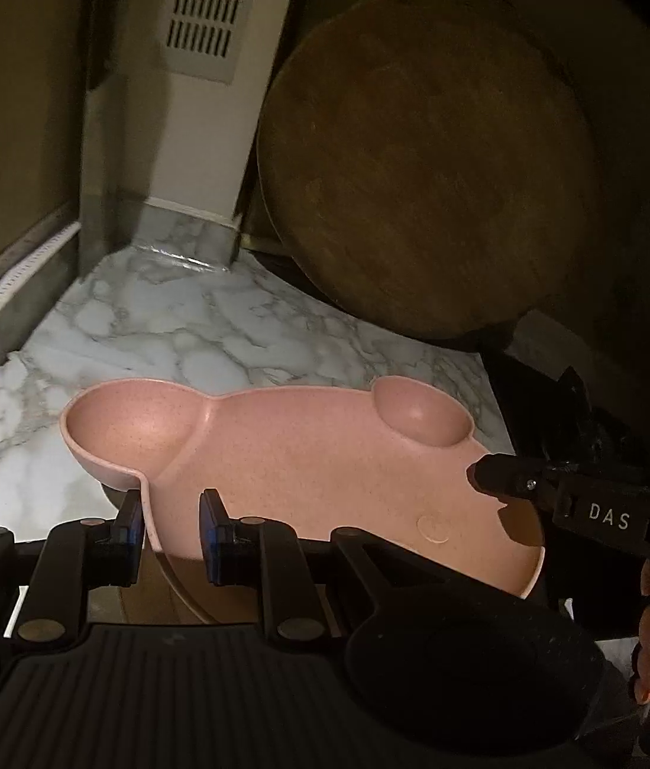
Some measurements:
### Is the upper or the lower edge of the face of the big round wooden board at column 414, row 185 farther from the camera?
lower

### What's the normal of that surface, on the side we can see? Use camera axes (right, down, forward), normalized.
(0.00, 0.68, -0.74)

